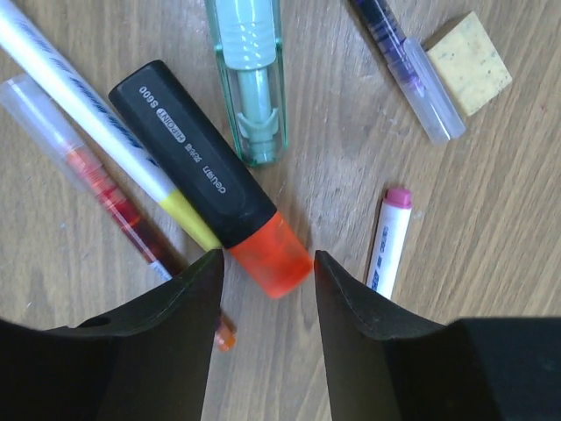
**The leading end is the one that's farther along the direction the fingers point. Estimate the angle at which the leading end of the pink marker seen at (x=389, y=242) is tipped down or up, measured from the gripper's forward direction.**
61° up

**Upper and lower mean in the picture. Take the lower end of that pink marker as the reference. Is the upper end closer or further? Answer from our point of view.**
Closer

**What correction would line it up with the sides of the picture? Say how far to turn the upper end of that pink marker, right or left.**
Turn it 12° left

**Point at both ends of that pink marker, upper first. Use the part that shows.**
(x=400, y=188) and (x=378, y=296)

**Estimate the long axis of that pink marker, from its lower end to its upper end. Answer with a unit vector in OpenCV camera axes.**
[0.07, -0.94, -0.35]

